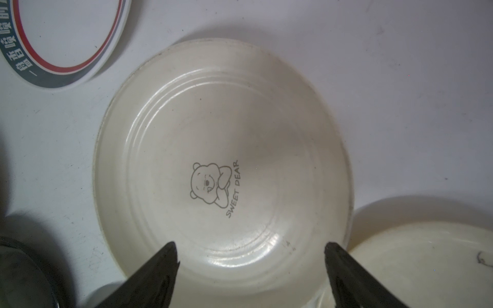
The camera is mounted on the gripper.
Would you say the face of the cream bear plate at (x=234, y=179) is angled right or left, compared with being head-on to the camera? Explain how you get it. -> Normal (right, down, forward): [-0.22, 0.07, -0.97]
Result: left
